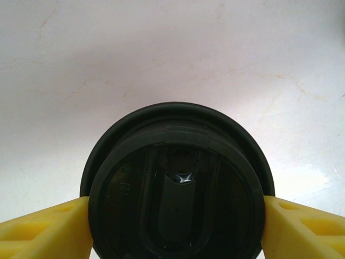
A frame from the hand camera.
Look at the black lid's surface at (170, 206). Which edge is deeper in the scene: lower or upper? The lower edge
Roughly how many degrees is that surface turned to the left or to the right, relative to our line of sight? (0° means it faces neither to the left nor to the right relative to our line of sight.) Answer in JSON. {"direction": "none", "degrees": 0}
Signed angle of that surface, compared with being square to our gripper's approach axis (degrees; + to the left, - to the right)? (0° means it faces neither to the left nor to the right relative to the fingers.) -1
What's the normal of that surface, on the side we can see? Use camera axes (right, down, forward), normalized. x=0.01, y=0.12, z=-0.99
